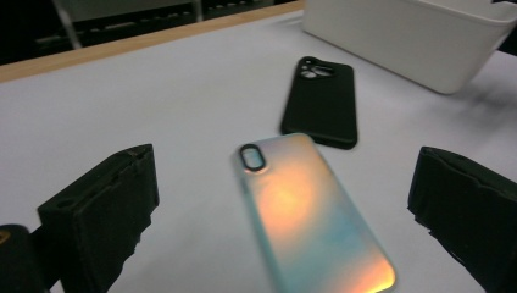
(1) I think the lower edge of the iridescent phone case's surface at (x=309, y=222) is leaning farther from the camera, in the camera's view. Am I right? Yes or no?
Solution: no
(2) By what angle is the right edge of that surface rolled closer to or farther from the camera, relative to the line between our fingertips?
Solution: farther from the camera by 3°
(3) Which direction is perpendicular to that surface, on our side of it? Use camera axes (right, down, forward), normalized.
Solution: x=0.05, y=-0.70, z=-0.71
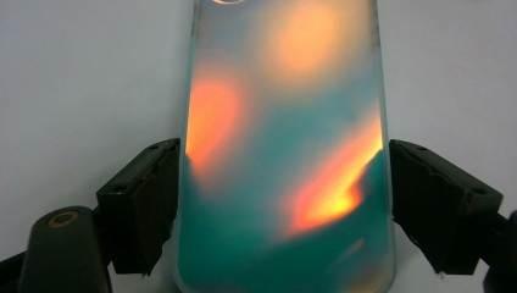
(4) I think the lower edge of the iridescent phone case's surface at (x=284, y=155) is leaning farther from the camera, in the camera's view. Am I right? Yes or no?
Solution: no
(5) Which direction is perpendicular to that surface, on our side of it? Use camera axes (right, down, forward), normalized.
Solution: x=-0.01, y=-0.22, z=-0.98
